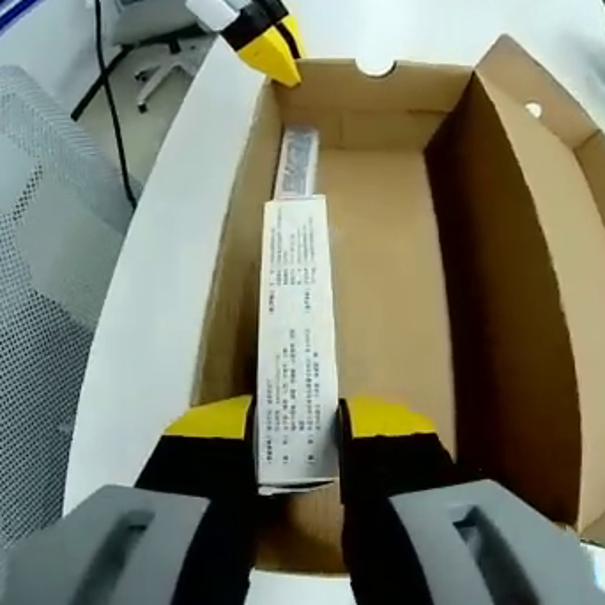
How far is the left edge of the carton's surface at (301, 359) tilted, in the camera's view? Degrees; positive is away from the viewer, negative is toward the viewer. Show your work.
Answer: Normal (right, down, forward): x=-0.03, y=-0.42, z=-0.91
Result: 2
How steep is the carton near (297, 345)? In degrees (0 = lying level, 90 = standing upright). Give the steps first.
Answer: Ends: upper (297, 195); lower (297, 493)
Axis, lower to upper (right, down, forward): x=-0.01, y=-0.91, z=0.42
Up: x=-0.06, y=-0.40, z=-0.91
Result: 1 degree
